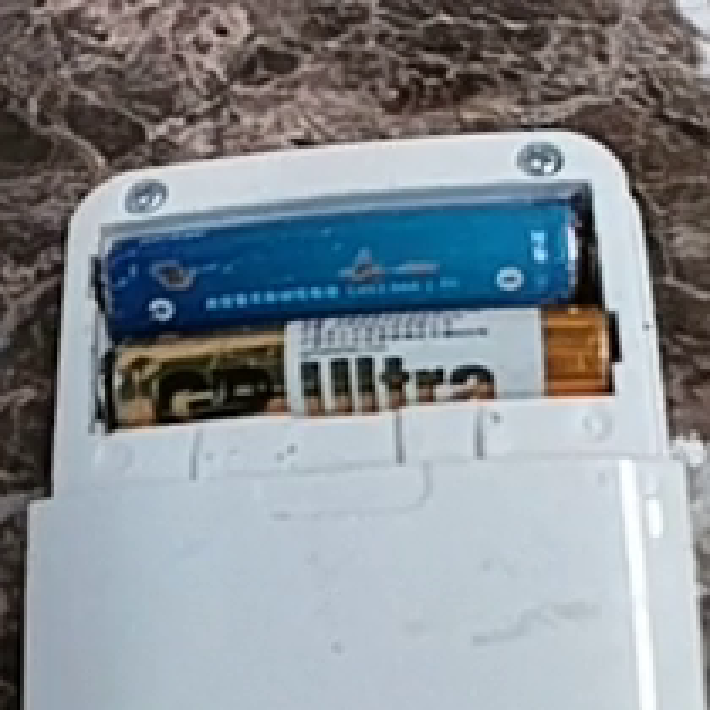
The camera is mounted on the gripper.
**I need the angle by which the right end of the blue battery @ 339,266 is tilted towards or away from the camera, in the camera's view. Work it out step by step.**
Ends: right 578,248; left 103,300
Axis, left to right (right, down, forward): (0.99, -0.10, -0.07)
Result: 5 deg towards the camera.

